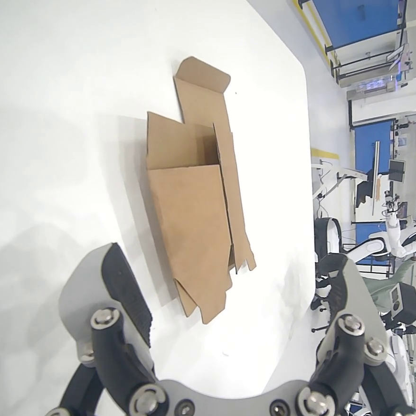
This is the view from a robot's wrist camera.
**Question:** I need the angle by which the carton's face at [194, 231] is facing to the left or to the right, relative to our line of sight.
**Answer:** right by 47 deg

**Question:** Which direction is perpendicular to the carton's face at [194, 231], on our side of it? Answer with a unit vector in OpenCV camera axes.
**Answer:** (0.77, -0.04, -0.64)

